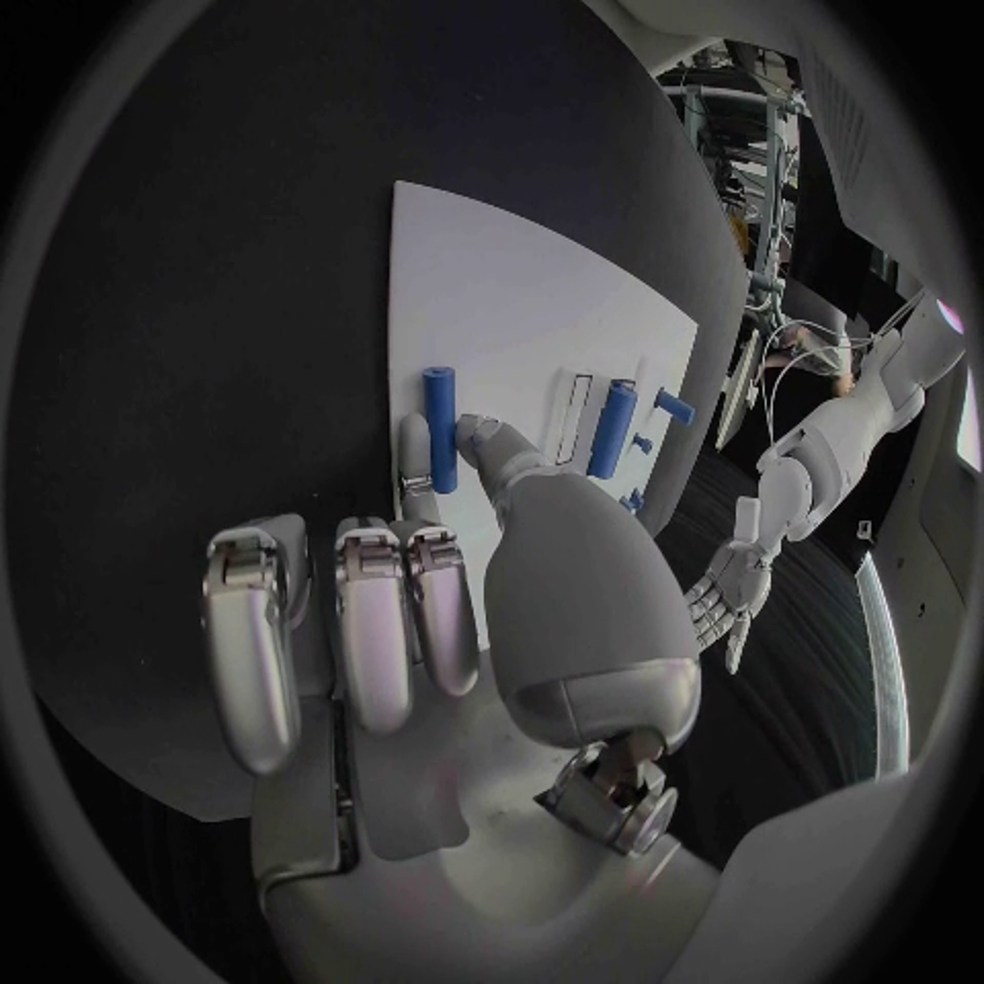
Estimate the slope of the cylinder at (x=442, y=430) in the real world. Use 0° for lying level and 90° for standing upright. 2 degrees
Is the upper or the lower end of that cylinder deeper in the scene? the lower end
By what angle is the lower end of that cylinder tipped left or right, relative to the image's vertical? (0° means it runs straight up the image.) 3 degrees right
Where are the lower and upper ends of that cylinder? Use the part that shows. (x=445, y=493) and (x=439, y=367)
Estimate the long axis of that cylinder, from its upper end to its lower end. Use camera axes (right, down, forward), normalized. (-0.04, 0.83, 0.56)
